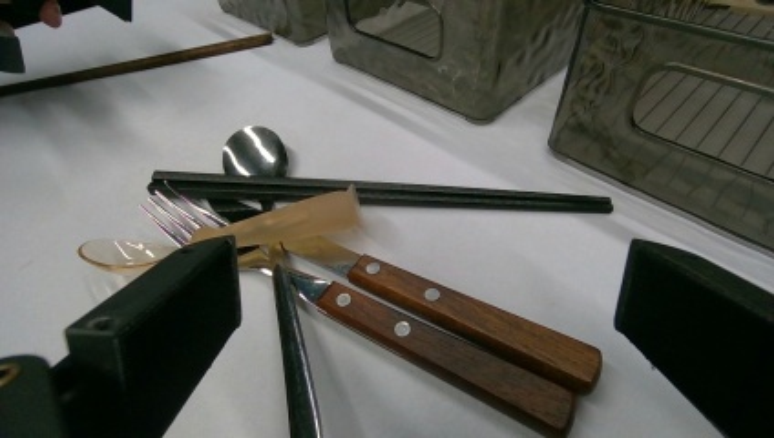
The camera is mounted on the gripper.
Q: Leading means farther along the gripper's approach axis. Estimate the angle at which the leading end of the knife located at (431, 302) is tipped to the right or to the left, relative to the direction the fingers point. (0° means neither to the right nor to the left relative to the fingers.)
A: to the left by 57 degrees
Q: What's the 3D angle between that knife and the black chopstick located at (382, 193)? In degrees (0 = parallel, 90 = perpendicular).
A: 25 degrees
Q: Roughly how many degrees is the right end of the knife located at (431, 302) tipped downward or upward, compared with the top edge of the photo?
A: downward by 24 degrees
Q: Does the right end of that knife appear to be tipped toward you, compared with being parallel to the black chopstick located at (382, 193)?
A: yep
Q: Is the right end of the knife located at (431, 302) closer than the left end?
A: yep
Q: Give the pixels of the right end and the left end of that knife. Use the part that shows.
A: (598, 377) and (286, 236)
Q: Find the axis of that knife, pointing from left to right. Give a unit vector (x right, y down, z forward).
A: x=0.83, y=0.31, z=-0.47
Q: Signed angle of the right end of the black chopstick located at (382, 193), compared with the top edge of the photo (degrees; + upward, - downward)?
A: -3
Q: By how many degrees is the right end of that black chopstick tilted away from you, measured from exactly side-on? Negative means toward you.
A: -12
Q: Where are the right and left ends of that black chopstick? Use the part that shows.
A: (612, 205) and (148, 181)
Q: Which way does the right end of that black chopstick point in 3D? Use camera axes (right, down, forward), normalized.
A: x=0.99, y=0.06, z=-0.14
